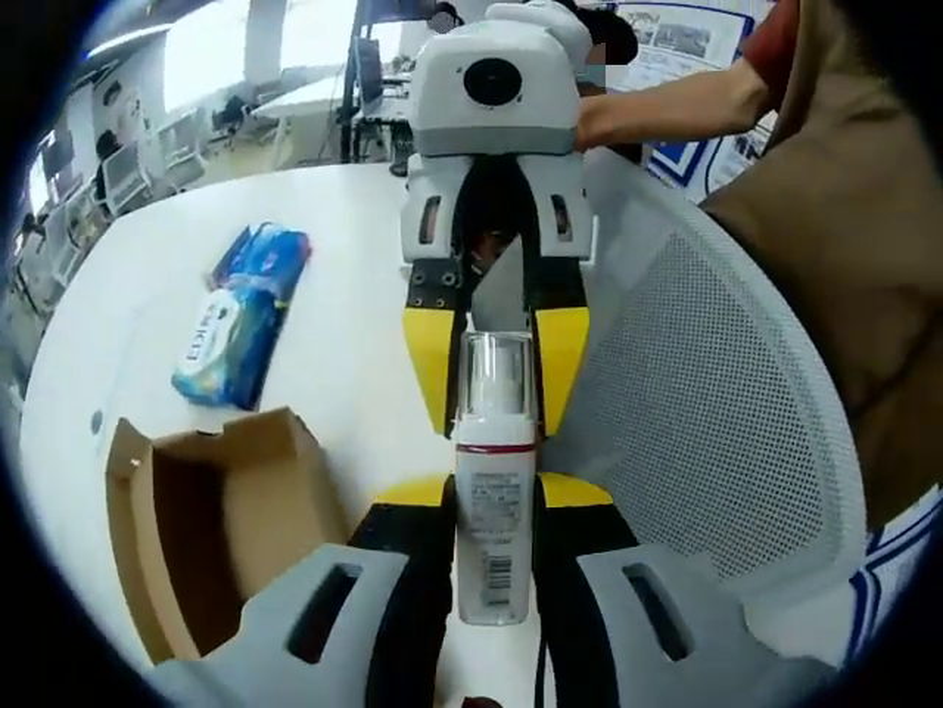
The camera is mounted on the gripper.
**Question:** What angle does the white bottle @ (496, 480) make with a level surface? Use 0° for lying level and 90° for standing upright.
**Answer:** 27 degrees

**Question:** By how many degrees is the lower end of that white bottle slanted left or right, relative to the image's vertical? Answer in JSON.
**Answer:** {"direction": "left", "degrees": 1}

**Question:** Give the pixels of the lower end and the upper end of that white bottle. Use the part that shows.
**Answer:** (492, 624) and (498, 332)

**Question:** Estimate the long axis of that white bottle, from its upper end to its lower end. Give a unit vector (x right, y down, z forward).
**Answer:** x=-0.02, y=0.99, z=-0.16

